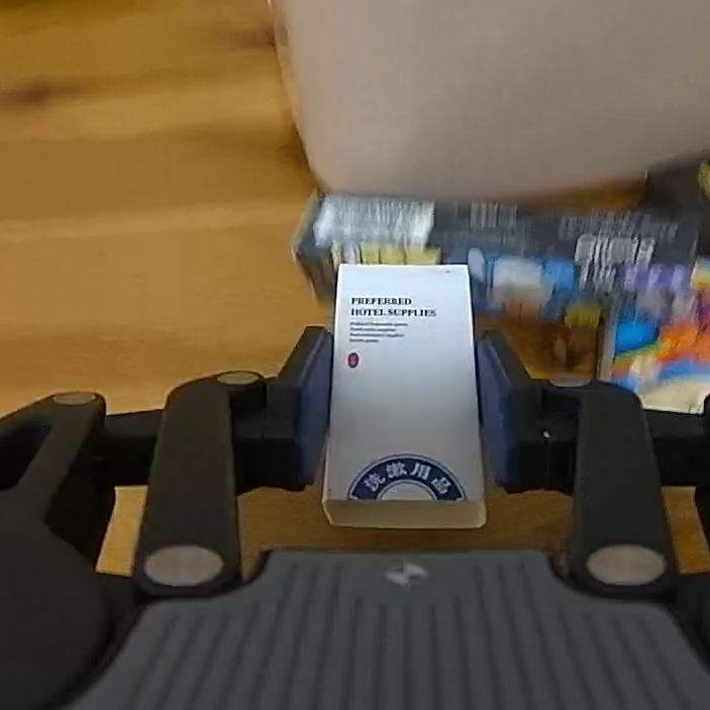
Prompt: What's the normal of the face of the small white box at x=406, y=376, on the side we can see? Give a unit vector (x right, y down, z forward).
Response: (-0.08, -0.55, -0.83)

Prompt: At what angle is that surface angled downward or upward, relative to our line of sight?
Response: 32° upward

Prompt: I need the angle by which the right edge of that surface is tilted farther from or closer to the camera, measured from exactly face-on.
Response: 2° closer to the camera

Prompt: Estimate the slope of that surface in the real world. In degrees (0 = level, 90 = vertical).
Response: 2°

